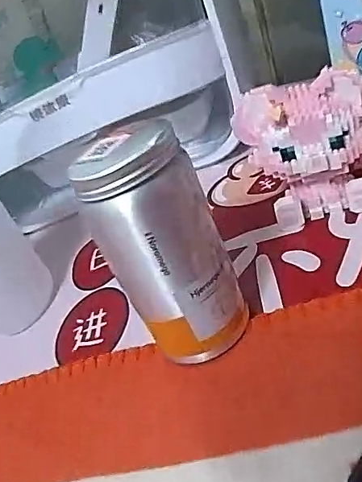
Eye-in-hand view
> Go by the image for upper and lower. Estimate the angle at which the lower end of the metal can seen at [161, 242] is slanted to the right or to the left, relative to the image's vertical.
25° right
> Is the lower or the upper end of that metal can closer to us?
upper
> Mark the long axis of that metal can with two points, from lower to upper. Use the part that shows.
[217, 355] and [112, 128]
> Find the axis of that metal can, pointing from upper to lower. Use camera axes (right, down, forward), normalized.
x=0.38, y=0.81, z=0.45
